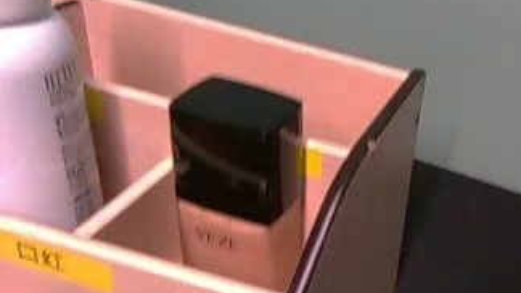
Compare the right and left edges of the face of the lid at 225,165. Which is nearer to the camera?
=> Right
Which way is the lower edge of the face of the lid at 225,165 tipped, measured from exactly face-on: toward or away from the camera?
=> Away
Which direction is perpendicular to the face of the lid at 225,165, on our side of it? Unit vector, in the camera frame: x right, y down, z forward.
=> x=-0.47, y=0.49, z=-0.74
